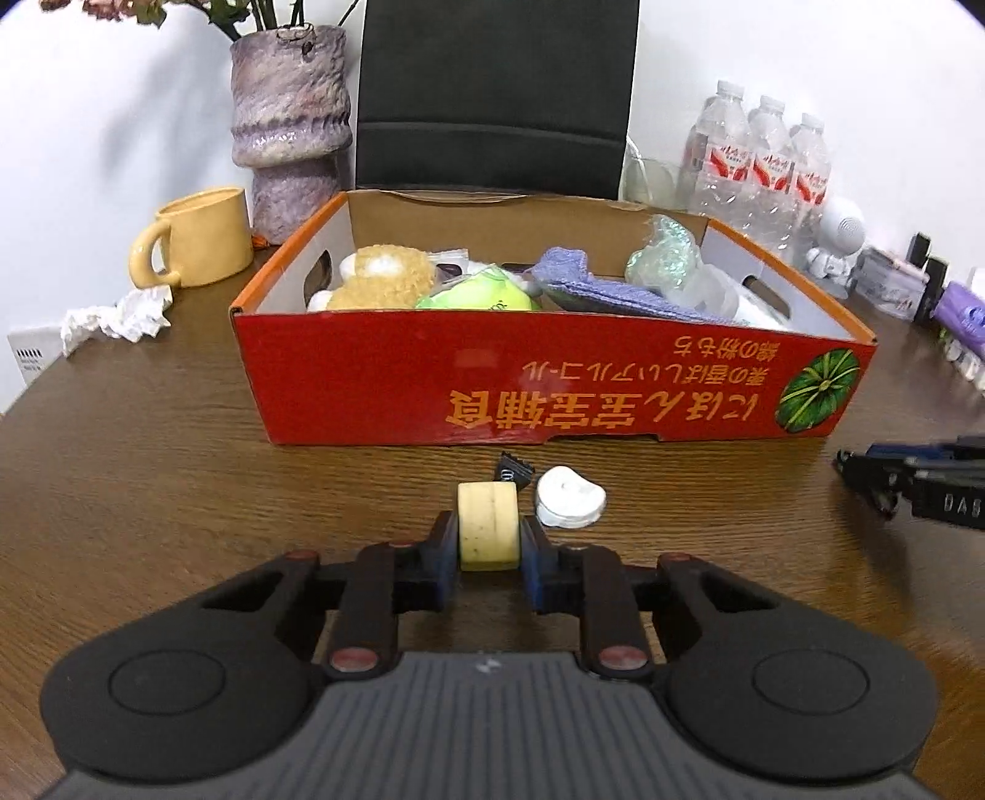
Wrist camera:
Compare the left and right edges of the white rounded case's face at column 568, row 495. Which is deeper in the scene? Right
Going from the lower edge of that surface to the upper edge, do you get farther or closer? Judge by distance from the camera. Farther
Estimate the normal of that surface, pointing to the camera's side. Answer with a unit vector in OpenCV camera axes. [0.09, -0.76, -0.64]
